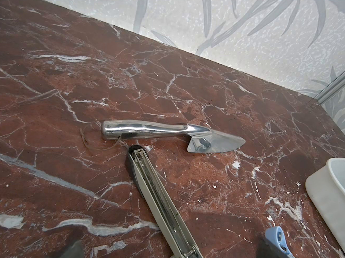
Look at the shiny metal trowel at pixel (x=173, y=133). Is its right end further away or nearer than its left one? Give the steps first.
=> Ends: right (x=244, y=144); left (x=101, y=122)
Axis, left to right (right, down, forward): x=0.88, y=0.14, z=0.45
Result: Further away.
